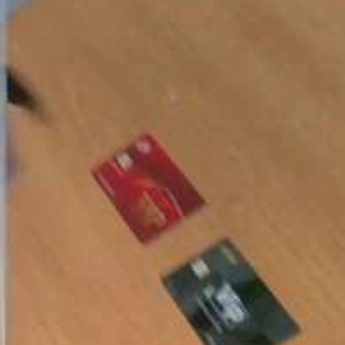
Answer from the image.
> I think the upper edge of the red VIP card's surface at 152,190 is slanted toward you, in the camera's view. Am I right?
Nope
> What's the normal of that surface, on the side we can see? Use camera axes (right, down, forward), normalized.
[-0.24, -0.54, -0.81]
